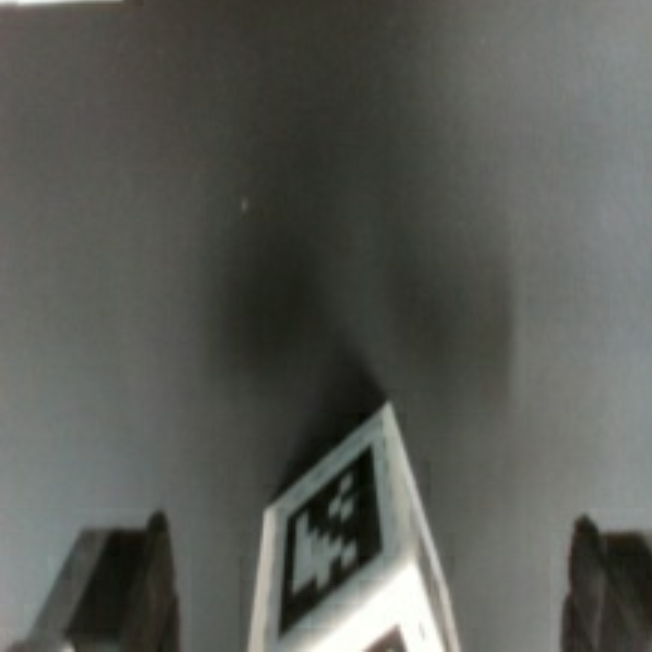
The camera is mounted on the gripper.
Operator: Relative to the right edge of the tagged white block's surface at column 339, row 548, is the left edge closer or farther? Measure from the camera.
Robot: Farther.
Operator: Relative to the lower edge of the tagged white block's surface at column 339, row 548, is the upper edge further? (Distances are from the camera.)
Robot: Yes.
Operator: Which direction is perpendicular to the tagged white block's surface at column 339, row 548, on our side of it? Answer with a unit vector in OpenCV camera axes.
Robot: x=-0.46, y=-0.83, z=-0.33
